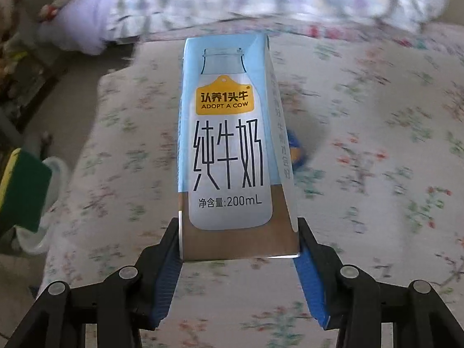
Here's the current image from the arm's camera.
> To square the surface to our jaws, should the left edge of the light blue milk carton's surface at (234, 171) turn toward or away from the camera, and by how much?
turn it 1° toward the camera
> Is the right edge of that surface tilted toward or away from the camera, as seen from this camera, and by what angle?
2° toward the camera
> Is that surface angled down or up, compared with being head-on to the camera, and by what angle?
17° up
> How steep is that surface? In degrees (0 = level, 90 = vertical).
19°
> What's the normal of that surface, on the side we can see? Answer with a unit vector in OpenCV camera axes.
(-0.04, -0.29, -0.96)
